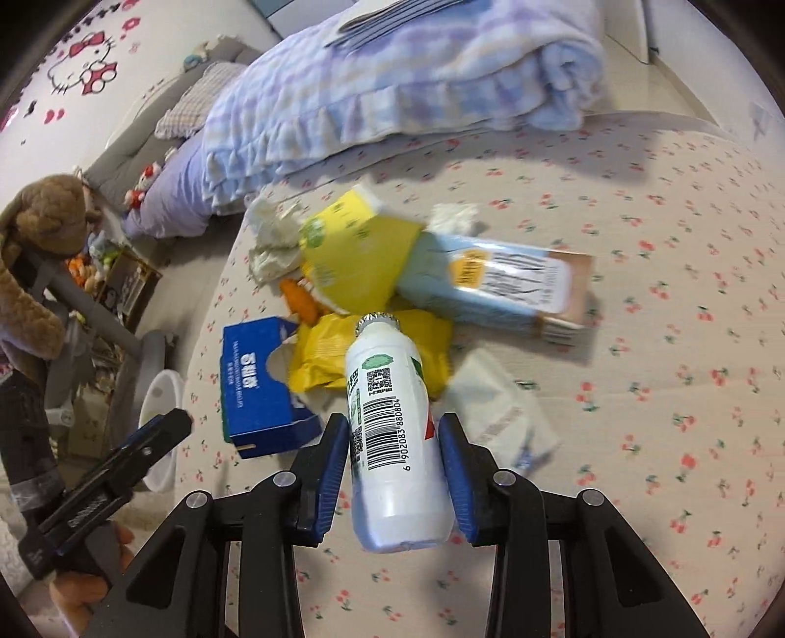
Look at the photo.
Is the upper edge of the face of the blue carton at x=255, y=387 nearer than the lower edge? Nope
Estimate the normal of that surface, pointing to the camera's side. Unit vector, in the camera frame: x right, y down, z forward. [0.20, -0.57, -0.80]
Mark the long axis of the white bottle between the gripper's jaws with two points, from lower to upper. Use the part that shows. x=407, y=550 and x=376, y=312
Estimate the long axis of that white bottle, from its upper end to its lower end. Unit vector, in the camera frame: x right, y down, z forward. [0.12, 0.73, -0.67]
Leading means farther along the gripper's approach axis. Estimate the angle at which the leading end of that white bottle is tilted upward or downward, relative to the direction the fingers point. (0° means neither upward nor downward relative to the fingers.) Up by 38°
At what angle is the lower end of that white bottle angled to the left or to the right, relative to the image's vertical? Right by 8°
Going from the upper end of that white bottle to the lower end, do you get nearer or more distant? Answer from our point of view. Nearer
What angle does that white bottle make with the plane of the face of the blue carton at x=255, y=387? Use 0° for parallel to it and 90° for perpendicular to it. 8°
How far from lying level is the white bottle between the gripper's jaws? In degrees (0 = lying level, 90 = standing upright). 12°
